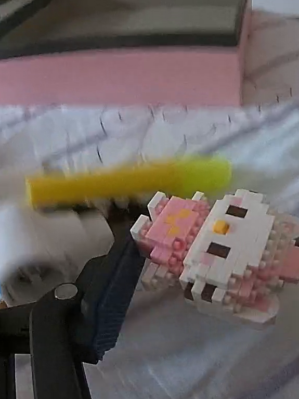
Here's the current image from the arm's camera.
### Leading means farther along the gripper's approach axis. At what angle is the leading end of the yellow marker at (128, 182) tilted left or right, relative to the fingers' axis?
60 degrees right.

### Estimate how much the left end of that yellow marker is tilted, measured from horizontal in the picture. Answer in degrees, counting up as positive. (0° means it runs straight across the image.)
-6

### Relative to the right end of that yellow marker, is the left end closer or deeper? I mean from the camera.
Closer.

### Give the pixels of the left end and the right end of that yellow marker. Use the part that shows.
(26, 192) and (230, 170)

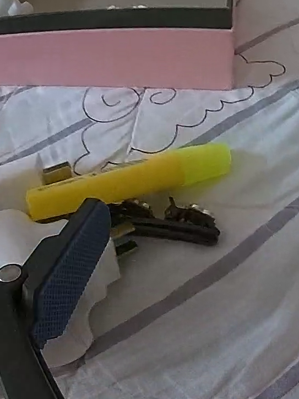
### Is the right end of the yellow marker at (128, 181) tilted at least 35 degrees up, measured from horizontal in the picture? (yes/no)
No.

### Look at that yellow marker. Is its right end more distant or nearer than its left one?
More distant.

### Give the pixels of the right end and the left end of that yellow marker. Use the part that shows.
(230, 154) and (26, 205)

